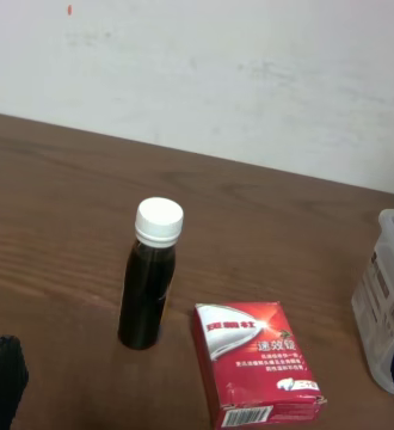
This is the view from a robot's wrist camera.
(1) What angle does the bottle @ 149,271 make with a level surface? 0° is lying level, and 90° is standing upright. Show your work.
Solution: Ends: lower 135,349; upper 163,198
Axis, upper to lower (right, down, forward): [-0.20, 0.83, 0.52]
Up: [0.20, -0.81, -0.55]
Result: 88°
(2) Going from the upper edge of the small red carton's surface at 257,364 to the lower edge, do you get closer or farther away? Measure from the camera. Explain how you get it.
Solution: Normal (right, down, forward): [0.13, -0.81, -0.57]
Result: closer
